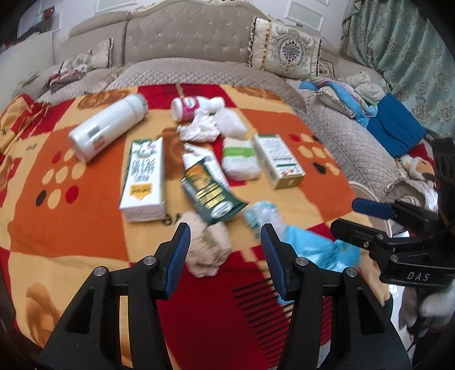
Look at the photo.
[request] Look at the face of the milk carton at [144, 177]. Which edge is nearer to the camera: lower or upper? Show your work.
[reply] Normal (right, down, forward): [0.20, -0.63, -0.75]
Result: Lower.
